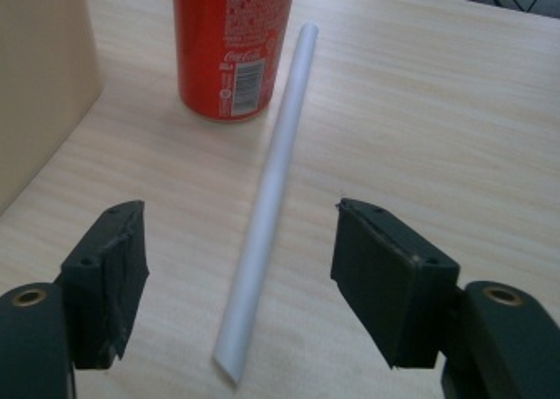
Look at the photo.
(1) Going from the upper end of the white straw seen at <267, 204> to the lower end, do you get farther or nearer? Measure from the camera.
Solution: nearer
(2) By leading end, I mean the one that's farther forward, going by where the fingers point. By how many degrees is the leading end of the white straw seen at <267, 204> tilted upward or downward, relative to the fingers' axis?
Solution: up by 40°
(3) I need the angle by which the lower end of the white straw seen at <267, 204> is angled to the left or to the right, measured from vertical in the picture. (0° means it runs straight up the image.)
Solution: left by 13°
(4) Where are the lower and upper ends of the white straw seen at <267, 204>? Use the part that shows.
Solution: <225, 380> and <309, 23>
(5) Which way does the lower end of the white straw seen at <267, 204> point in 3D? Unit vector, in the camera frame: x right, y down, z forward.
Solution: (-0.17, 0.81, -0.56)
